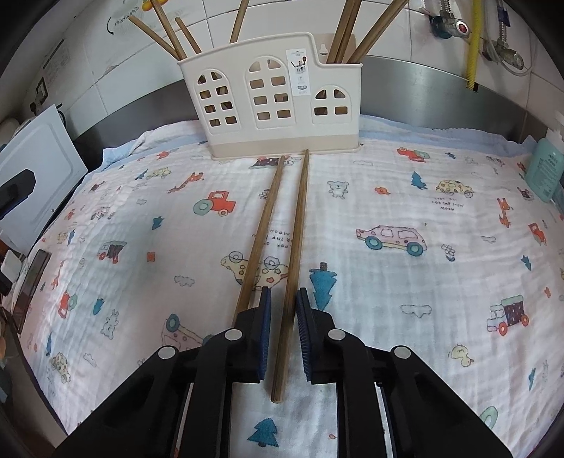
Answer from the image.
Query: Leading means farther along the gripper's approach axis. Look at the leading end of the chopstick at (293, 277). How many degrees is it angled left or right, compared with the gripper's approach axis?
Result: 9° right.
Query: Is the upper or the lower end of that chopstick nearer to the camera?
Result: Lower.
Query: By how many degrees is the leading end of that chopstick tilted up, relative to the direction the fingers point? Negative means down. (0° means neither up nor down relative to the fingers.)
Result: 37
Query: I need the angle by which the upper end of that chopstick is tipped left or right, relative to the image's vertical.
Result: 7° right.
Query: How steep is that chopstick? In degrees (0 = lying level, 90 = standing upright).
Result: 0°.
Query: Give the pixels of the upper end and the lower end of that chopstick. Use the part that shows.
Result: (306, 149) and (275, 403)
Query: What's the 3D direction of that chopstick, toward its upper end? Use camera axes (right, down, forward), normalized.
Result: x=0.13, y=-0.75, z=0.65
